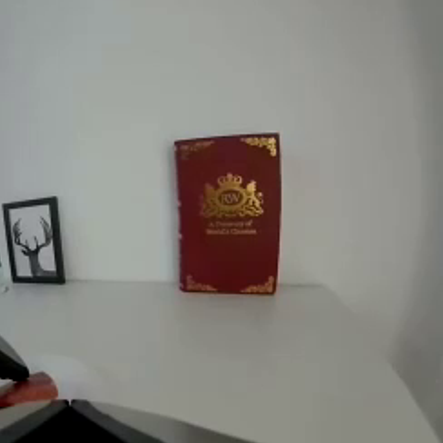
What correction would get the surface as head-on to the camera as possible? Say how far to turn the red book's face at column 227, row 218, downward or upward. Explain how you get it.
Normal (right, down, forward): (0.03, 0.14, -0.99)
Result: turn it up by 7 degrees
